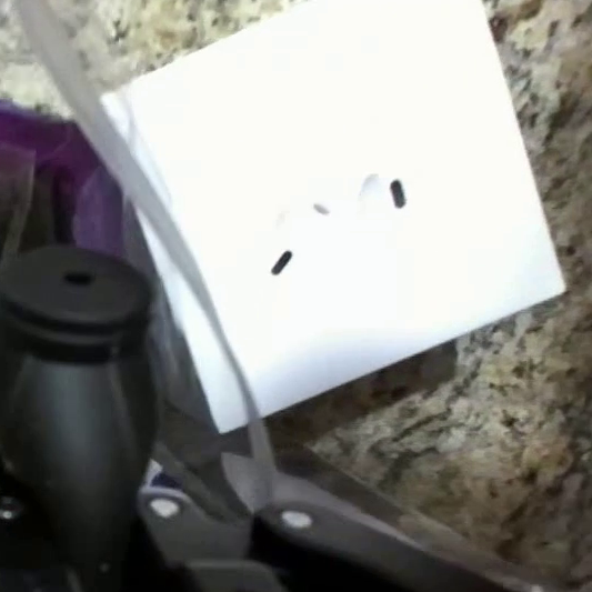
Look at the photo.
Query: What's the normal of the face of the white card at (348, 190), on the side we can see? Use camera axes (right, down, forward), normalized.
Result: (0.40, 0.02, -0.91)
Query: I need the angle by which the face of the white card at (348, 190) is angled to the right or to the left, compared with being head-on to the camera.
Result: 26° to the right
